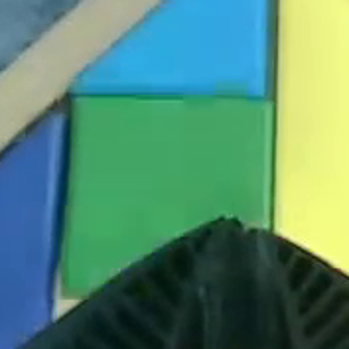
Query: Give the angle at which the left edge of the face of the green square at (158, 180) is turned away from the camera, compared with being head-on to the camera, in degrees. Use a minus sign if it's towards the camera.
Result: 4
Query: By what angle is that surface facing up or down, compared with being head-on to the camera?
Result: up by 1 deg
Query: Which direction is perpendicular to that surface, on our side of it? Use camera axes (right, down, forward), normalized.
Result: x=-0.06, y=-0.03, z=-1.00
